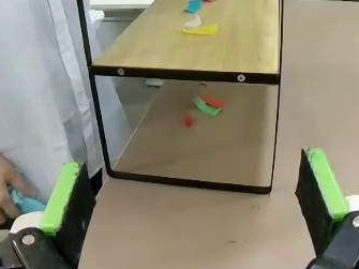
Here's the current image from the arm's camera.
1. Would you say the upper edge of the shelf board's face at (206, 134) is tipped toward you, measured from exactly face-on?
no
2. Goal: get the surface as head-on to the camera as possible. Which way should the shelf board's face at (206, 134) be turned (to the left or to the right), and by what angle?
turn it 4° right
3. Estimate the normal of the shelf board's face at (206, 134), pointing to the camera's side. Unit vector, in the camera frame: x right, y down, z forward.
x=-0.07, y=-0.81, z=-0.58
